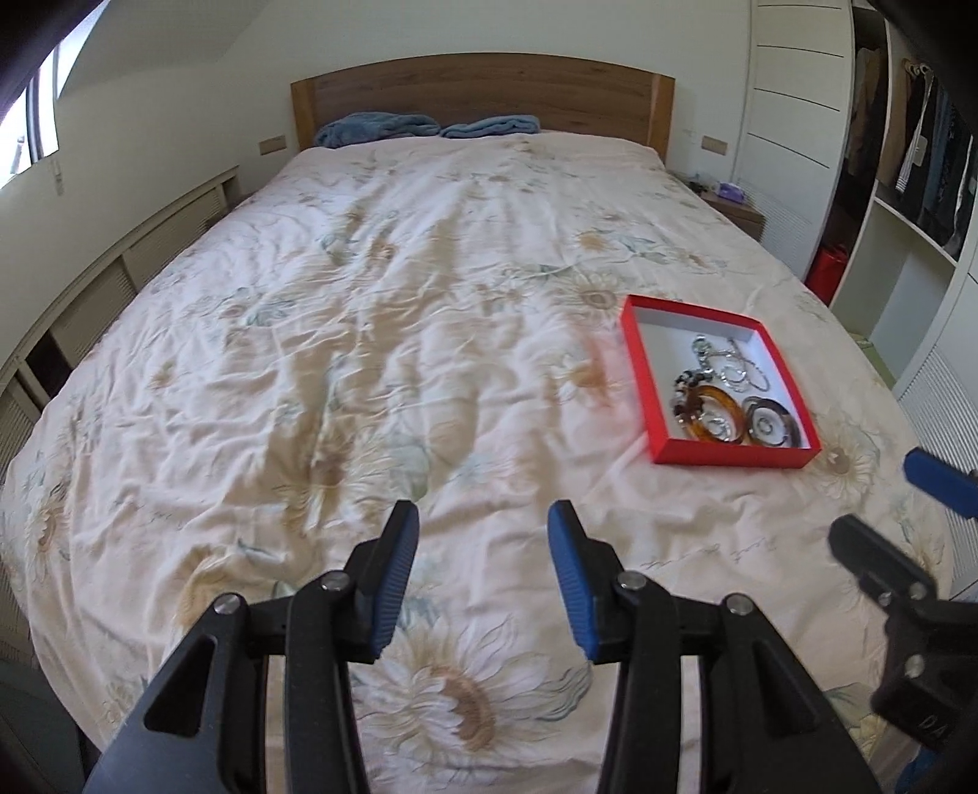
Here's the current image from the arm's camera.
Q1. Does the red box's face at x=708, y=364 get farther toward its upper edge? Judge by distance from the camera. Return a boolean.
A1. true

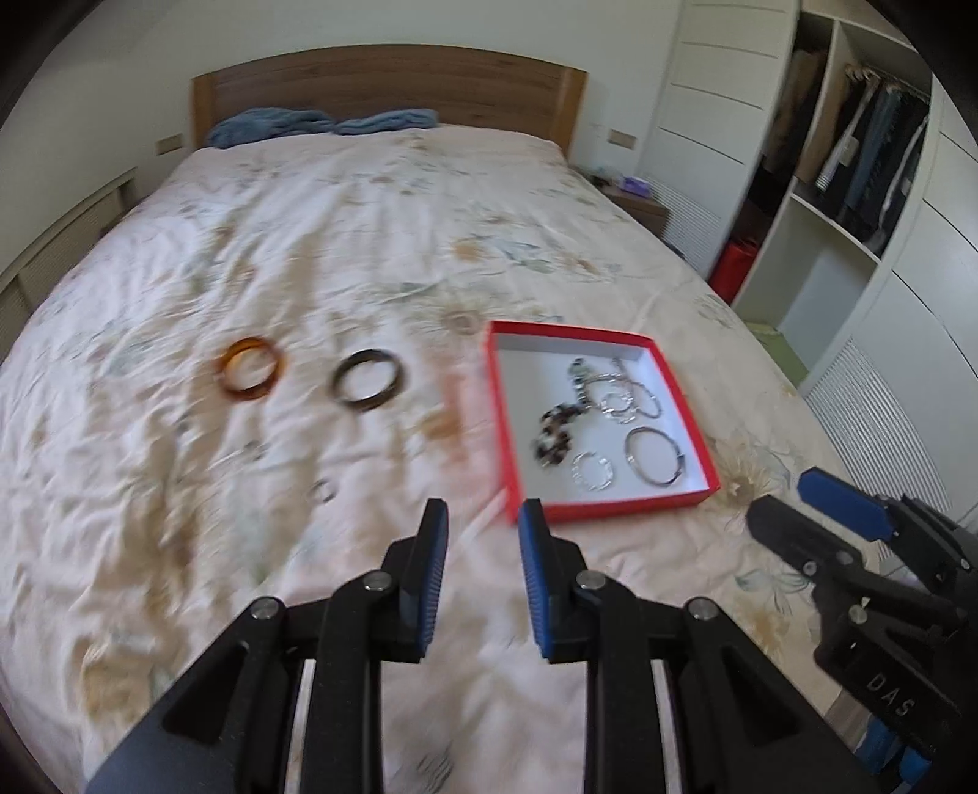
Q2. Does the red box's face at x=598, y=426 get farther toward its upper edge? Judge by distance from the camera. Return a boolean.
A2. true

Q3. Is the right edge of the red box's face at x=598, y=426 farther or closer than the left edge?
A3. farther

